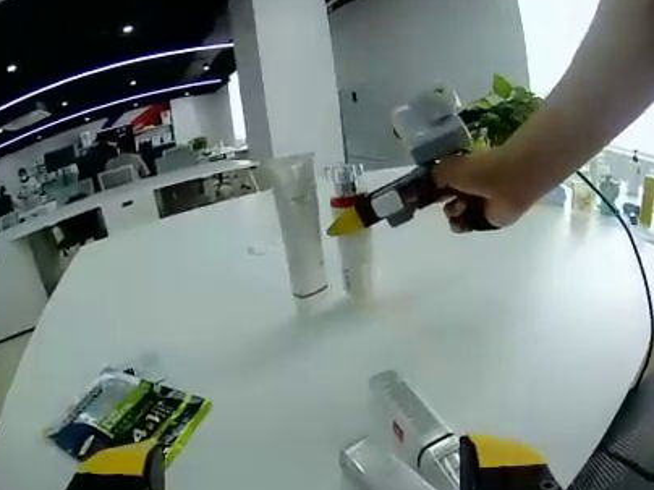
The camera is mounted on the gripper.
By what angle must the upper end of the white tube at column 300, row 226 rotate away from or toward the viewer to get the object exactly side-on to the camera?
turn it away from the viewer by 15°
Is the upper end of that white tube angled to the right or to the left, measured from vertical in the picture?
left
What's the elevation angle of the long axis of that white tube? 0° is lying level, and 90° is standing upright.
87°
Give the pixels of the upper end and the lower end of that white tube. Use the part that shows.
column 287, row 156 and column 312, row 296
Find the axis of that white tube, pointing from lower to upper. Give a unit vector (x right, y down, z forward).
(-0.14, -0.94, -0.31)
